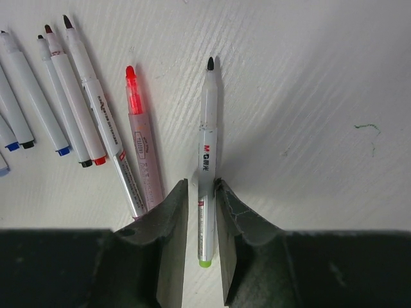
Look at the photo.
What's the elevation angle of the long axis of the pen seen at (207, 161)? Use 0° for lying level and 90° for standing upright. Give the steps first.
Ends: upper (210, 57); lower (204, 267)
Axis, lower to upper (right, down, forward): [0.02, -0.95, -0.32]
Up: [-0.32, 0.39, -0.87]
Result: 6 degrees
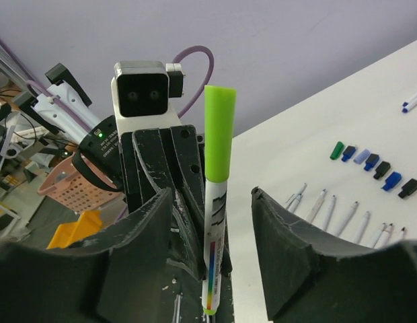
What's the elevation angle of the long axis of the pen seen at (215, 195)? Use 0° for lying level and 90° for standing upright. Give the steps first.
Ends: lower (210, 315); upper (220, 86)
Axis, upper to lower (right, down, forward): [-0.02, 0.88, 0.48]
Up: [-0.55, -0.66, -0.51]
Result: 55 degrees
